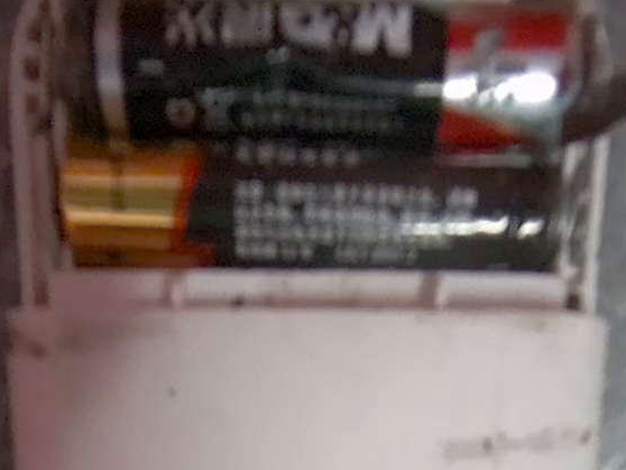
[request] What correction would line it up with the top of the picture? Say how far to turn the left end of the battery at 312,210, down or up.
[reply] Turn it 2 degrees down
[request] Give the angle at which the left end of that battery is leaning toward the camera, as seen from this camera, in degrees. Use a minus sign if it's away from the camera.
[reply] 2
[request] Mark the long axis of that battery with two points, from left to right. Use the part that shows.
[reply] 60,200 and 564,221
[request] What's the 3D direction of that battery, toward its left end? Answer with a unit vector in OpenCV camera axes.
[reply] x=-1.00, y=-0.04, z=-0.04
